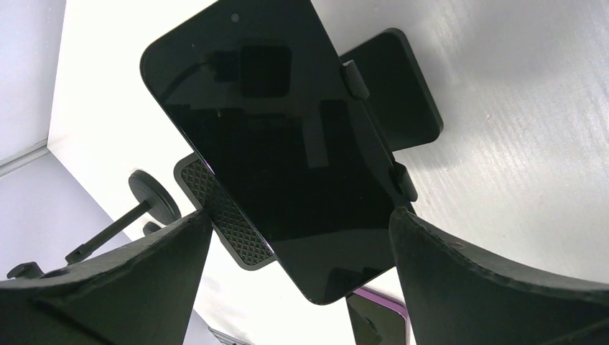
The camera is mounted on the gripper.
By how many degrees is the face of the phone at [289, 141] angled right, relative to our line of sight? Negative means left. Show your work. Normal (right, down, forward): x=0.10, y=0.31, z=-0.94
Result: 3
